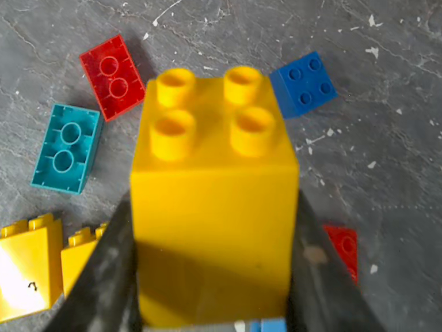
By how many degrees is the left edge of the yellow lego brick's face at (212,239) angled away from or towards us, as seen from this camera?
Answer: Away by 1°.
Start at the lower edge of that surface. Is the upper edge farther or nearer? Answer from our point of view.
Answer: Nearer.
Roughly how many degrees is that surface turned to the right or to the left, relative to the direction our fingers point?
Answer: Right by 1°.
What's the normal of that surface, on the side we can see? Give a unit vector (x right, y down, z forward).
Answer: [0.00, 0.59, -0.81]
